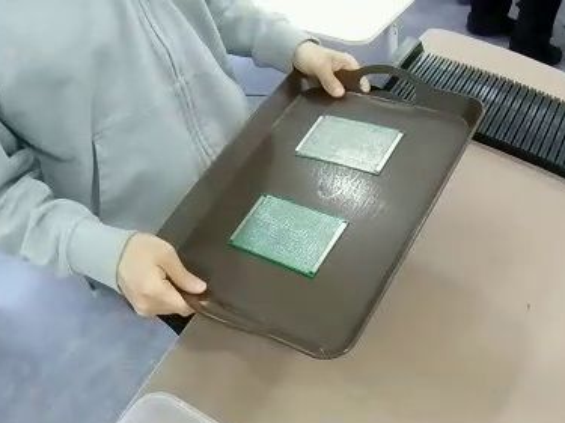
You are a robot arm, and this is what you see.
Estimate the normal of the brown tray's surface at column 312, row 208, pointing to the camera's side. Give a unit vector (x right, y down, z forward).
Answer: (-0.28, -0.63, -0.73)
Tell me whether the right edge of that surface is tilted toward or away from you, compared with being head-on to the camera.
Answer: Toward me.
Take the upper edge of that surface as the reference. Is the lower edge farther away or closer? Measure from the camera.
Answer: Closer.
